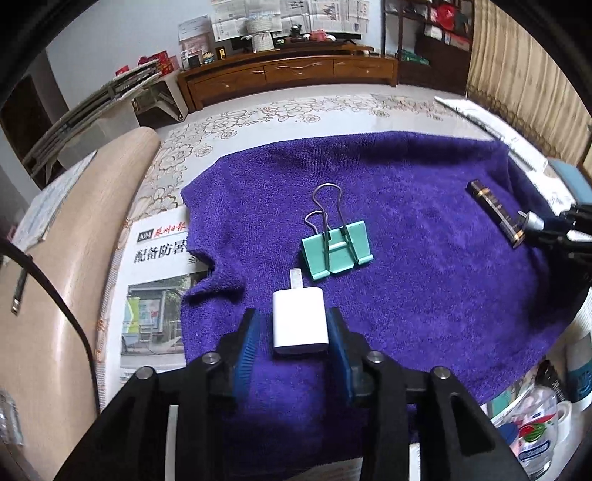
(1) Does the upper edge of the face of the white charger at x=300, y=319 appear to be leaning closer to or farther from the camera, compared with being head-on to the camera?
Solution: farther from the camera
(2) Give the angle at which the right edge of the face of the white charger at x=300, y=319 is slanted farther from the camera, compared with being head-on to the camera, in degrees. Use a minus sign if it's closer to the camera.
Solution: -1
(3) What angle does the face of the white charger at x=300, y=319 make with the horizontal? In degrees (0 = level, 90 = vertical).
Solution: 5 degrees
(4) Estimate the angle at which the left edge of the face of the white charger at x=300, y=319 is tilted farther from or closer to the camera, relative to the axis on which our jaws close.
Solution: farther from the camera by 4 degrees
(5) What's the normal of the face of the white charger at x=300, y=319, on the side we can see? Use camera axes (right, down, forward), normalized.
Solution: x=-0.04, y=-0.62, z=-0.78
